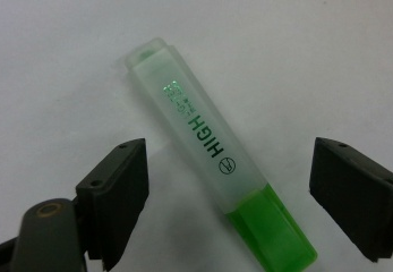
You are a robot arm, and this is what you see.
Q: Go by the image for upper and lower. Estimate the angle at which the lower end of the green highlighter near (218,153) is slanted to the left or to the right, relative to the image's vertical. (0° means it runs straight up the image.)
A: 35° right
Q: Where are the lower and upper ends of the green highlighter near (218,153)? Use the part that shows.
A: (299,271) and (142,45)
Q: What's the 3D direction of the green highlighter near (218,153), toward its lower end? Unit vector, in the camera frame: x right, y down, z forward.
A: (0.57, 0.82, -0.03)
